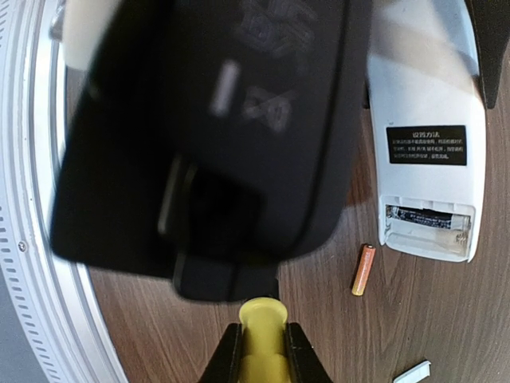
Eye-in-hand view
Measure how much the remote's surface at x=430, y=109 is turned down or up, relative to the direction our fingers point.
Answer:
down by 5 degrees
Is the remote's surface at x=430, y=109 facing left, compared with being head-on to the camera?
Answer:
yes
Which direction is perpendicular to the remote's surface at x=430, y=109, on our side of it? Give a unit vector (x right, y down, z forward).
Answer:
[-0.72, 0.36, -0.60]
